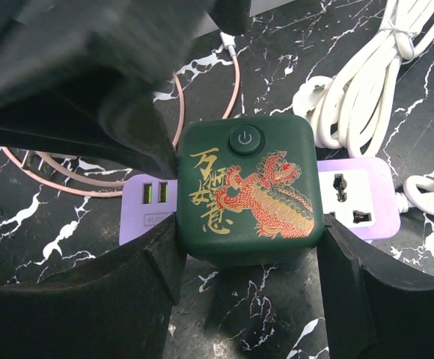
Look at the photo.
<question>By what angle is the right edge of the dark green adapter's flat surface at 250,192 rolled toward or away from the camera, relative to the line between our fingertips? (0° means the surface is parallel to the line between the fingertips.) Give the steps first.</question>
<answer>Normal (right, down, forward): [-0.16, -0.34, -0.93]
Line between the fingertips: [0.99, -0.01, -0.15]
Result: Toward by 1 degree</answer>
